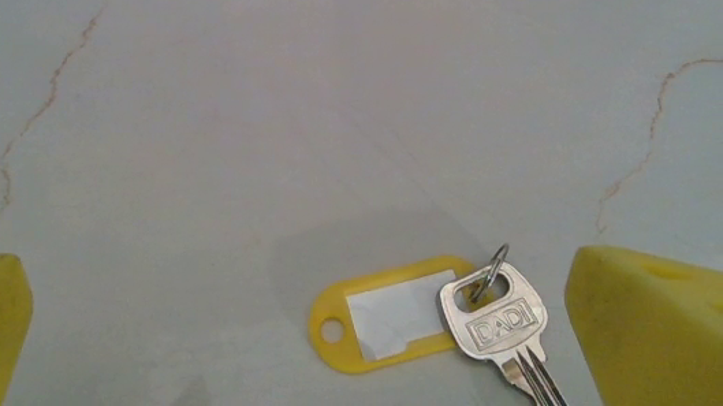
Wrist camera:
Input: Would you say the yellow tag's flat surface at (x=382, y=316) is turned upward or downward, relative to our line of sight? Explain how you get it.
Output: Normal (right, down, forward): [0.02, -0.40, -0.92]
Result: up
